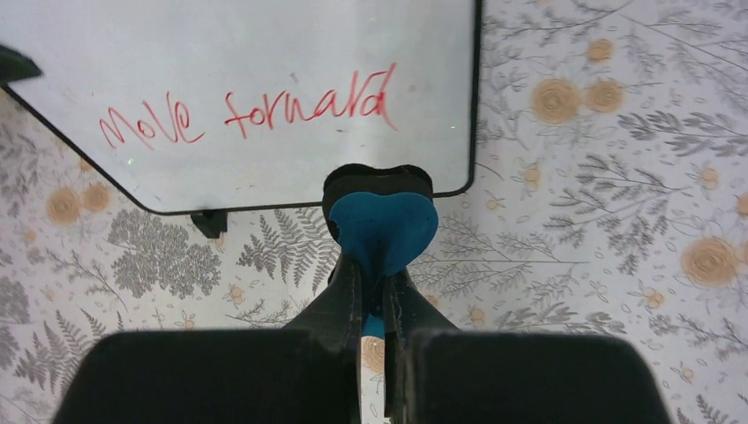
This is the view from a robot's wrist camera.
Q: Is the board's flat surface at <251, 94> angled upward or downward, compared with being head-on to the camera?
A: downward
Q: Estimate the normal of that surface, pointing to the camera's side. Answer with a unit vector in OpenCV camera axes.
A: (-0.07, 0.80, -0.59)
